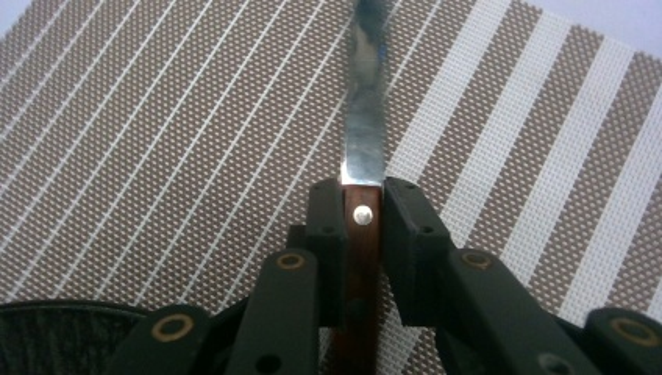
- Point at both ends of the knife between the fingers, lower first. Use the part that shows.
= column 360, row 374 and column 368, row 0
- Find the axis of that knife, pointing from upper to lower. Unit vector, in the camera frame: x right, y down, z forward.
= x=-0.04, y=0.98, z=-0.20
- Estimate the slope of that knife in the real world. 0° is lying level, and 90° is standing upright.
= 1 degree
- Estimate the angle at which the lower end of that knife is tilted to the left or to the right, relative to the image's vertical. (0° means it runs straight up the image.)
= 1 degree left
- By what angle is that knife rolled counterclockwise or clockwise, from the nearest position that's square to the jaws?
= 3 degrees CW
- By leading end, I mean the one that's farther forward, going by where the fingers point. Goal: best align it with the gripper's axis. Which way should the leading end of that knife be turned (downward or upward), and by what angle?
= turn it 61 degrees down
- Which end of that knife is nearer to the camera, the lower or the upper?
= lower
